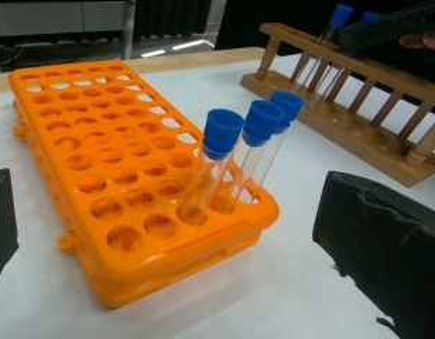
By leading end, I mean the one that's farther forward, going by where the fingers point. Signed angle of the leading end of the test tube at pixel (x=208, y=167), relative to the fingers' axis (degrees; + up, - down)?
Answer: -60
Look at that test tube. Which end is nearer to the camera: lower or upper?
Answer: Upper
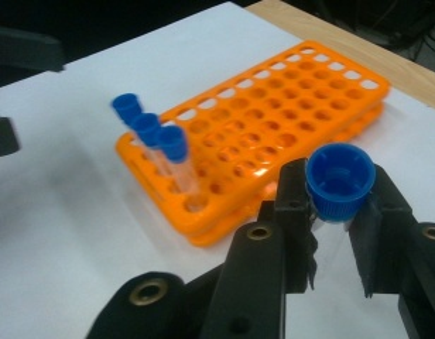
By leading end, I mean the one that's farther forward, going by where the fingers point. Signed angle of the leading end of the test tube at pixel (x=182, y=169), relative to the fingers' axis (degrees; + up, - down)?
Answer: -54
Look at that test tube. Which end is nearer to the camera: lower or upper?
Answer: Upper
